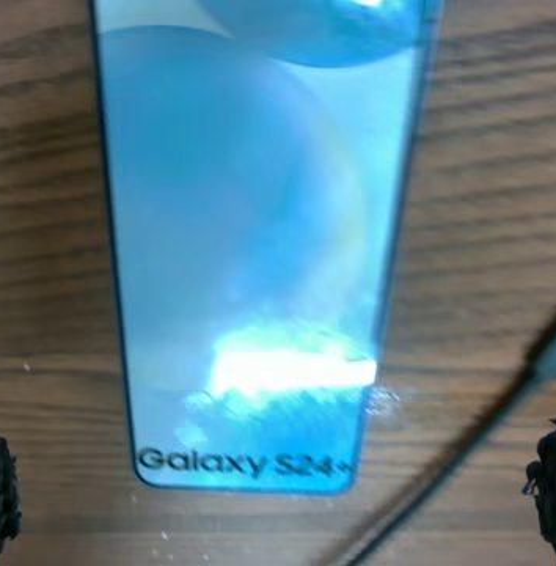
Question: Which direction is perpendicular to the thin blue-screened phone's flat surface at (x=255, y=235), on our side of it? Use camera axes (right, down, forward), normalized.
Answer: x=0.01, y=0.44, z=-0.90

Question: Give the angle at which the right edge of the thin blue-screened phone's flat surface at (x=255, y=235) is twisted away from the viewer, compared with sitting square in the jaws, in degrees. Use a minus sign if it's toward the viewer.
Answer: -1

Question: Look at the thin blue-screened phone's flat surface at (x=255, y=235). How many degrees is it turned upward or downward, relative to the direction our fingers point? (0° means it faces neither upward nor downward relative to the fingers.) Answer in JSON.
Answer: {"direction": "none", "degrees": 0}

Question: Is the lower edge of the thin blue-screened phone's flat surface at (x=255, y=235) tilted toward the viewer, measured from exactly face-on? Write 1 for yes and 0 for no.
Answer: 0

